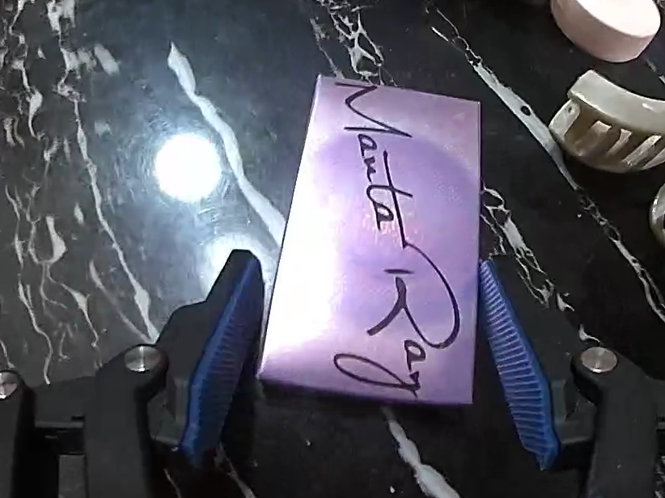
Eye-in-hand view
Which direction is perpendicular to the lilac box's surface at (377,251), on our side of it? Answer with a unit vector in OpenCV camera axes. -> (0.08, -0.34, -0.94)
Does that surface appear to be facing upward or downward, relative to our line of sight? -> up
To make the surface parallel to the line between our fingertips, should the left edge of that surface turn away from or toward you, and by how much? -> turn it away from me by 7 degrees
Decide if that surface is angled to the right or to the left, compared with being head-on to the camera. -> right
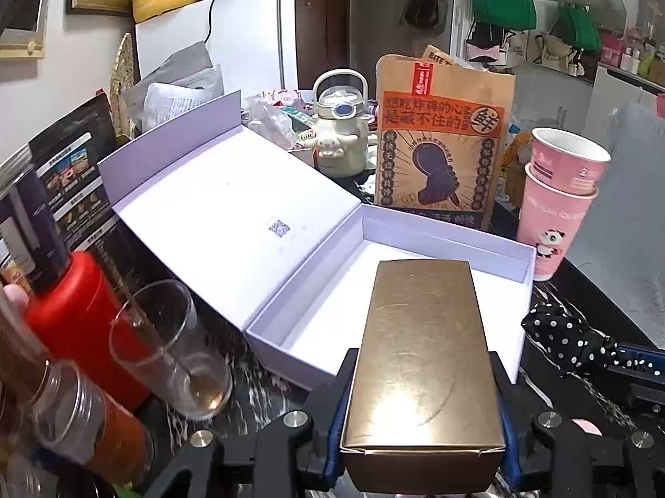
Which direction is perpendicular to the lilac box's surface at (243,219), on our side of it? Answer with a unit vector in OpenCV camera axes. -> (0.25, -0.59, -0.77)
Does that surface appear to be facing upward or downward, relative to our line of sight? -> up
